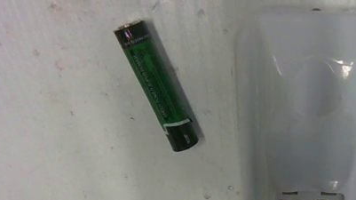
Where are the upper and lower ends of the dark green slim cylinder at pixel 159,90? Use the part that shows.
126,25 and 189,147
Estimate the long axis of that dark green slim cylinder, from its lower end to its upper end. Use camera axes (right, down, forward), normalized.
x=-0.42, y=-0.89, z=-0.19
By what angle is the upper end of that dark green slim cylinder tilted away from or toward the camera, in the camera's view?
9° toward
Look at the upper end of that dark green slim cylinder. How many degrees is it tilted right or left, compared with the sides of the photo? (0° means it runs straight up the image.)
27° left
